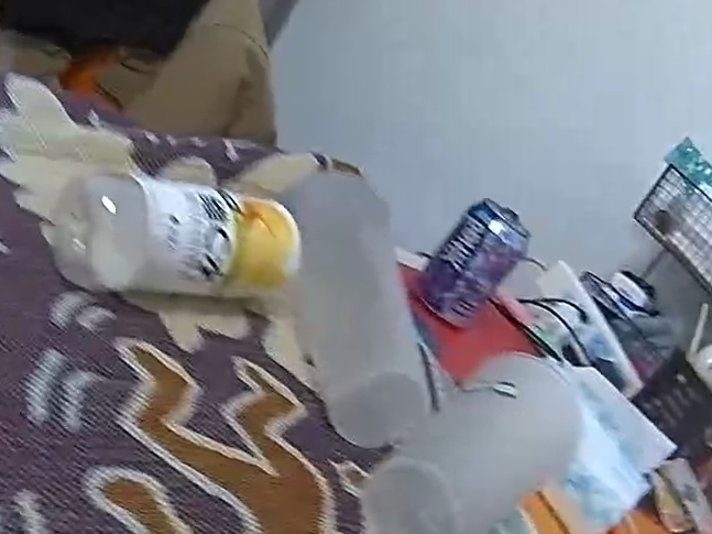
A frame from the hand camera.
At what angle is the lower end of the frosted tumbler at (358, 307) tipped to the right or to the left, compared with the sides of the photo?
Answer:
right by 10 deg
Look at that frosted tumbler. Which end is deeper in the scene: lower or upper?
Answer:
upper
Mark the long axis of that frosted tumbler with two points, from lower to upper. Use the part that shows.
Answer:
(378, 446) and (330, 170)
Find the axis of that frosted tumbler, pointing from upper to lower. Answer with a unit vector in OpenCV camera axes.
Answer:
[0.12, 0.66, -0.74]
